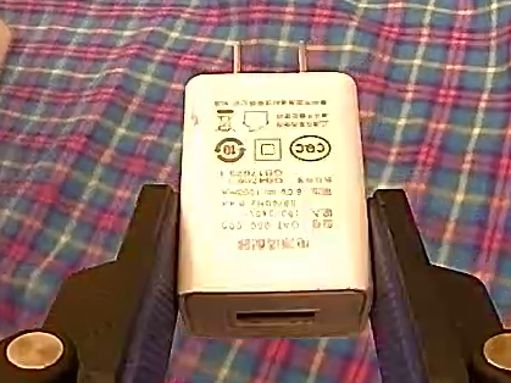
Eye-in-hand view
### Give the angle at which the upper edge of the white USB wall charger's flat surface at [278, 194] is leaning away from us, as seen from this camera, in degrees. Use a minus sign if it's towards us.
27

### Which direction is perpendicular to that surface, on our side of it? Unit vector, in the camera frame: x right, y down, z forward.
x=-0.02, y=-0.46, z=-0.89

